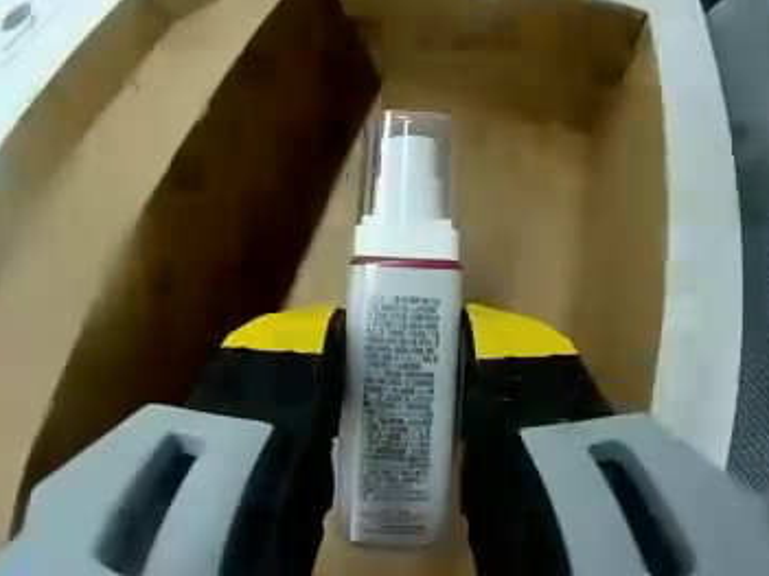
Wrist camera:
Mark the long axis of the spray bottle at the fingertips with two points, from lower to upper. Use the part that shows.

387,546 and 414,113

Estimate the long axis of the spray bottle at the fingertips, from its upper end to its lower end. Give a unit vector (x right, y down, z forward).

(-0.07, 0.99, -0.09)

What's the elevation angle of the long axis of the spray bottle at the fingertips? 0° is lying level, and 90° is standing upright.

10 deg

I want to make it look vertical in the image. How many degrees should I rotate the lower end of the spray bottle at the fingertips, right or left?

Turn it 4 deg right

